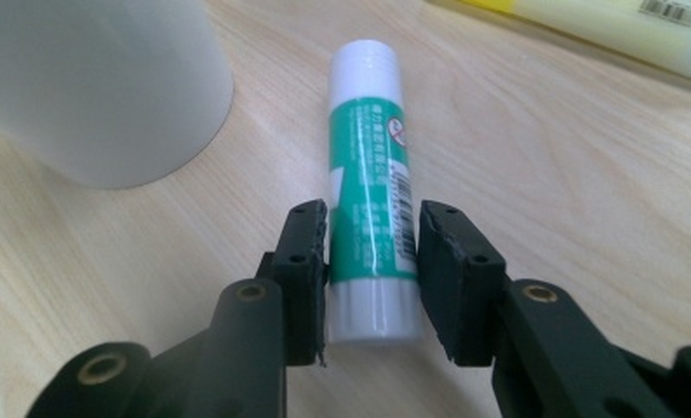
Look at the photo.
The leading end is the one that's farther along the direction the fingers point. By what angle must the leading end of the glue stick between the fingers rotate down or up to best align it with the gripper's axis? Turn it 48 degrees down.
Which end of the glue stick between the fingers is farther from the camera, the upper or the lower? The upper end.
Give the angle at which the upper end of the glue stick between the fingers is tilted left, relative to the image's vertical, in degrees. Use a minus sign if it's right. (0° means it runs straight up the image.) 2
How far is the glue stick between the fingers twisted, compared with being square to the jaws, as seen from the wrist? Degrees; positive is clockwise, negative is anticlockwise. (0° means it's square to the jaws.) 0
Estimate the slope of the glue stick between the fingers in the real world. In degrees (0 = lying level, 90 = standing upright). 0 degrees.
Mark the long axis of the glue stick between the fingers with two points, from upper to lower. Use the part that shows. column 366, row 40 and column 377, row 342
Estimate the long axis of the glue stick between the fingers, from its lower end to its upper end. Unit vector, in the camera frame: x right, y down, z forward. x=0.00, y=-0.91, z=0.41
